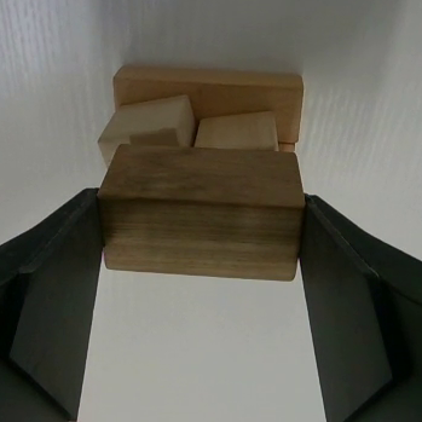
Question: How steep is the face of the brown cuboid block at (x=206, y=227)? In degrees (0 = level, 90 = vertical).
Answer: 2°

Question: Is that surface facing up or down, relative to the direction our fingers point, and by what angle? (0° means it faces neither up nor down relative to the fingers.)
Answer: Up by 22°

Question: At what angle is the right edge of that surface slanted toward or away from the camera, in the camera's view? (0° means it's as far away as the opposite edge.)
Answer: Toward the camera by 5°

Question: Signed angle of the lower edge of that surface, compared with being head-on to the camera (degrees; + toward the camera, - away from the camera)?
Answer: -38

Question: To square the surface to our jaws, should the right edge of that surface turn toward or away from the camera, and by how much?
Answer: Turn it away from the camera by 4°

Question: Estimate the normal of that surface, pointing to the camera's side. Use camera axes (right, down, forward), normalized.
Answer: [-0.06, 0.58, -0.81]

